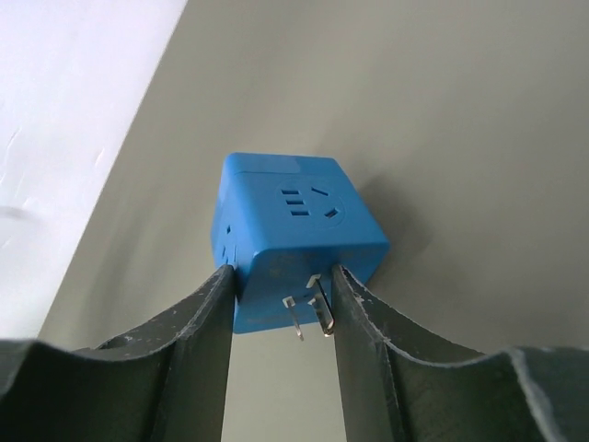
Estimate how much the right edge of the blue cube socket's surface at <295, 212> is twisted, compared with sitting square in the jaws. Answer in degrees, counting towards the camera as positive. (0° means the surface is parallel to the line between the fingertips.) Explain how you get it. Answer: Normal (right, down, forward): x=0.24, y=-0.72, z=-0.65
Line between the fingertips: x=1.00, y=0.01, z=0.01
Result: -13
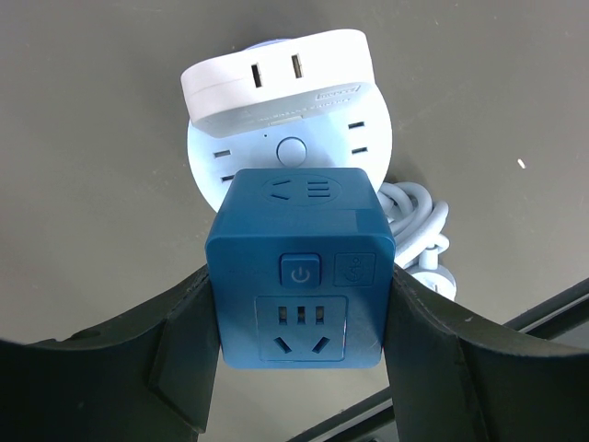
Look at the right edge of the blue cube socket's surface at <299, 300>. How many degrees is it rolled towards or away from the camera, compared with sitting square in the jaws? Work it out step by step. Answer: Normal (right, down, forward): x=-0.03, y=0.41, z=-0.91
Line between the fingertips: x=1.00, y=0.00, z=-0.03
Result: 0 degrees
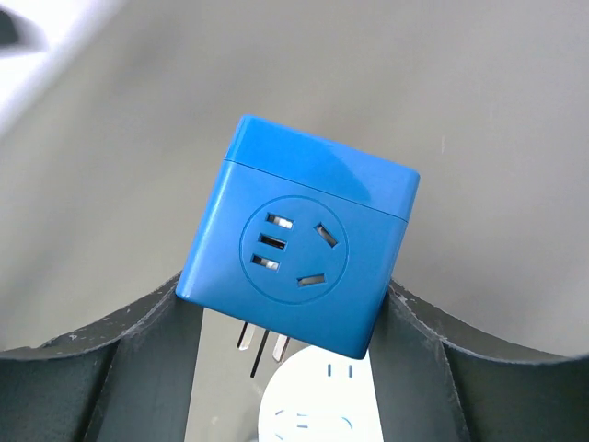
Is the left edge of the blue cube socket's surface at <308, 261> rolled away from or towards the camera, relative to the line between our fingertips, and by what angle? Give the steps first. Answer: Normal (right, down, forward): x=0.03, y=-0.11, z=-0.99
Line between the fingertips: x=1.00, y=0.01, z=0.01
Result: 1 degree towards
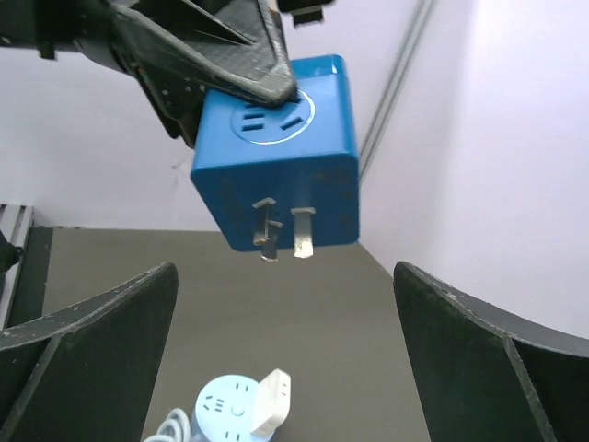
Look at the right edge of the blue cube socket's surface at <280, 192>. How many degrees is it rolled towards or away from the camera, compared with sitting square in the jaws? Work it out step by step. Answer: Normal (right, down, forward): x=-0.03, y=0.77, z=-0.64
Line between the fingertips: x=1.00, y=0.01, z=0.01
Result: 2 degrees towards
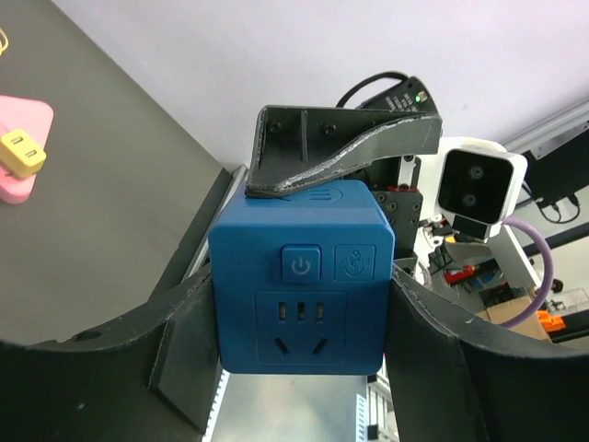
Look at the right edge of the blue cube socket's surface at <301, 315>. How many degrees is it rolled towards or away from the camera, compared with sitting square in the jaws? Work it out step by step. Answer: Normal (right, down, forward): x=-0.02, y=0.28, z=-0.96
Line between the fingertips: x=1.00, y=0.00, z=-0.03
Result: 1 degree away
